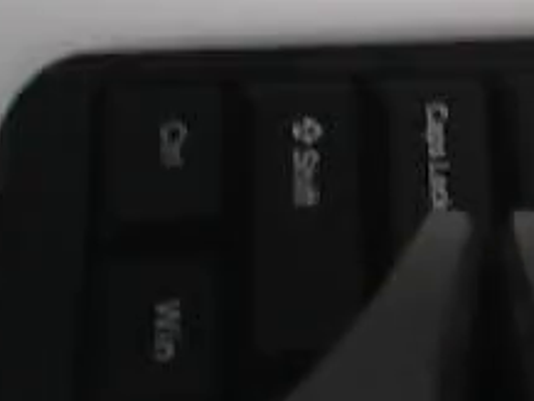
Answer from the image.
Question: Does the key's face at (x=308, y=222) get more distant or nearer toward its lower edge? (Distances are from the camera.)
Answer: nearer

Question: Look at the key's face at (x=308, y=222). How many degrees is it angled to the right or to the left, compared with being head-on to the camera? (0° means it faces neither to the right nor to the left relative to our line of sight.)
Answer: 3 degrees to the left

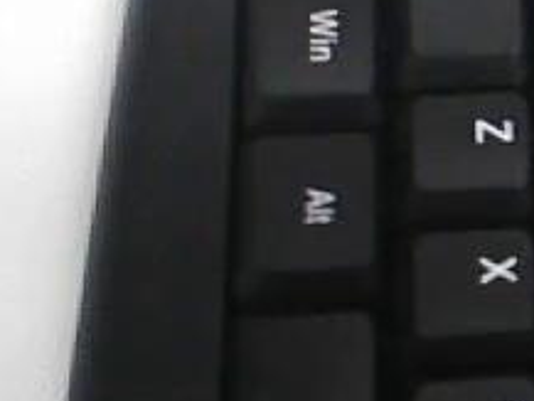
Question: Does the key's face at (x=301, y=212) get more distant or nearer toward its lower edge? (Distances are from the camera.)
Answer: nearer

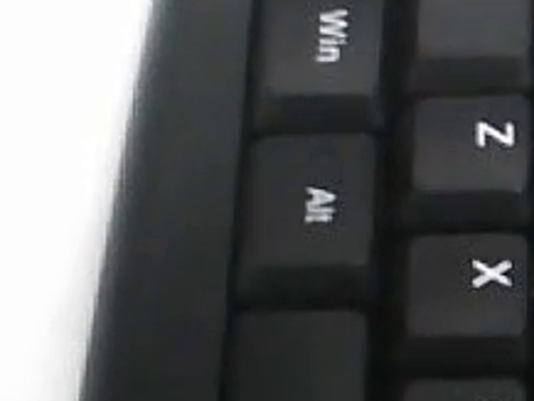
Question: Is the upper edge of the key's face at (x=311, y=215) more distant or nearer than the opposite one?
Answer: more distant

